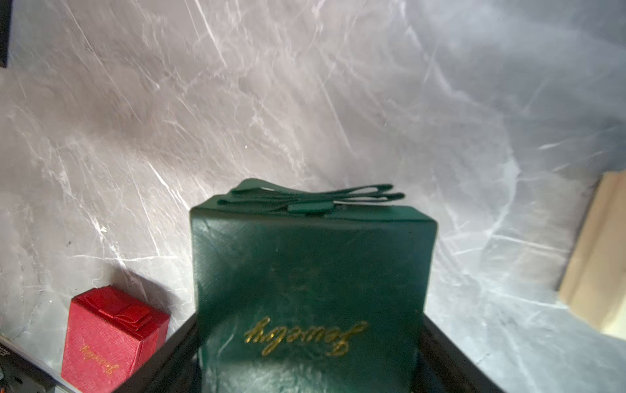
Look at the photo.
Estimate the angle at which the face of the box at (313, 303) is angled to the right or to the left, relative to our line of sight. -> 0°.
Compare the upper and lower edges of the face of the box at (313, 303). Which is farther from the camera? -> The lower edge.
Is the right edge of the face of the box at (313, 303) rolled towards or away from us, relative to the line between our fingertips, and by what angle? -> Towards us by 1°.
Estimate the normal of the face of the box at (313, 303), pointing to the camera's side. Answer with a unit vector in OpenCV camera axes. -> [0.00, 0.17, -0.99]
